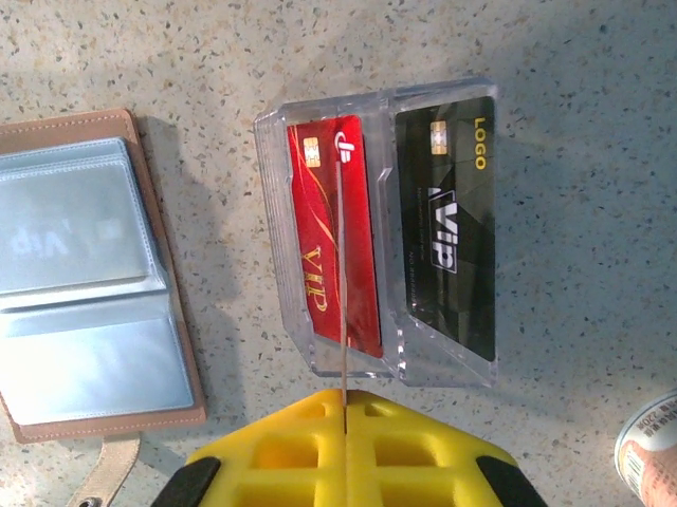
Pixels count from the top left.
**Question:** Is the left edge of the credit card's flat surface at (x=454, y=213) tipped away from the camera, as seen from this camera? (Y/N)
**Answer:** Y

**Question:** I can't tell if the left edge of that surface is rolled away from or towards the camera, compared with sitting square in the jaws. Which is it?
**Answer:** away

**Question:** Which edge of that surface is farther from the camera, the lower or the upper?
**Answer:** lower

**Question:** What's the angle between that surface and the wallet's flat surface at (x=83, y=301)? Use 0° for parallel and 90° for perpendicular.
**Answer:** 65 degrees

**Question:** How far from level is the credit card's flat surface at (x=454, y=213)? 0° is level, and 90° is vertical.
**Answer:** 65 degrees

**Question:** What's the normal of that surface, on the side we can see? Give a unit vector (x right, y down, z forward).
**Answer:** x=-0.90, y=0.18, z=-0.38

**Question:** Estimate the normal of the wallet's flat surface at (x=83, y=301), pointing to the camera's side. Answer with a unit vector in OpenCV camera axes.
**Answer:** x=0.00, y=0.29, z=-0.96

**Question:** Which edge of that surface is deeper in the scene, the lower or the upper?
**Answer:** lower

